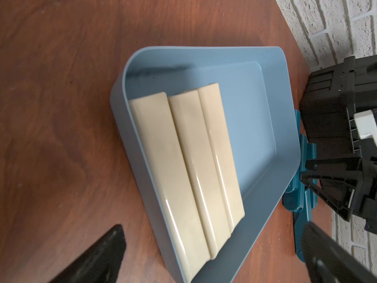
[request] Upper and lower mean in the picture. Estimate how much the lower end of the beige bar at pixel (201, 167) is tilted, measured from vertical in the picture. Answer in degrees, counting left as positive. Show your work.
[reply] Ends: lower (222, 255); upper (182, 92)
Result: -14
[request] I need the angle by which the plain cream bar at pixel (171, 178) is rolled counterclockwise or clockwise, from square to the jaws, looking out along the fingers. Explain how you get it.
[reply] Ends: upper (149, 95); lower (198, 276)
Axis, lower to upper (right, down, forward): (-0.25, -0.93, -0.26)
Fingers: (0.13, -0.53, 0.84)
Result: 12° counterclockwise
